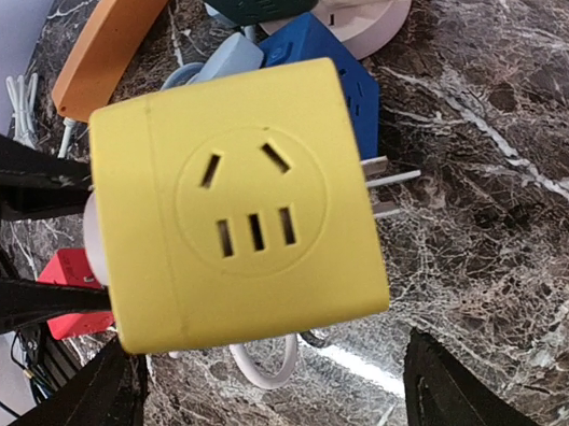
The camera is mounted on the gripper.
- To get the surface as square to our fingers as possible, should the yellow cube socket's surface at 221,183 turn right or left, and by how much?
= 0°.
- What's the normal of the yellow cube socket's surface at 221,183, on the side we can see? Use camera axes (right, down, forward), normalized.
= (-0.02, -0.06, -1.00)
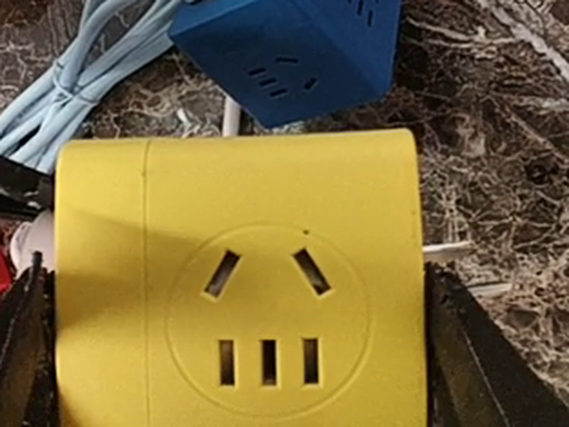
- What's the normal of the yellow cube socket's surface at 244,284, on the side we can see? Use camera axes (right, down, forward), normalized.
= (-0.03, -0.03, -1.00)
